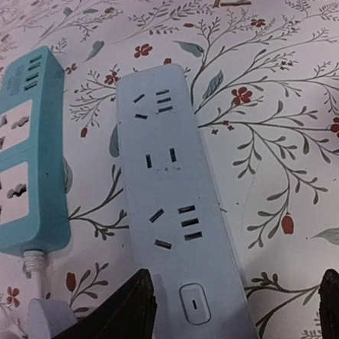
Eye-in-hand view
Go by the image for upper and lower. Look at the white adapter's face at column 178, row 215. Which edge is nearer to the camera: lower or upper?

lower

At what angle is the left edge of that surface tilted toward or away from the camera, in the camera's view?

away by 11 degrees

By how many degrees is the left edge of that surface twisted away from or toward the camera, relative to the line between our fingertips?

toward by 2 degrees

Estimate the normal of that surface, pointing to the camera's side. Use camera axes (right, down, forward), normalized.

x=-0.20, y=-0.37, z=-0.91

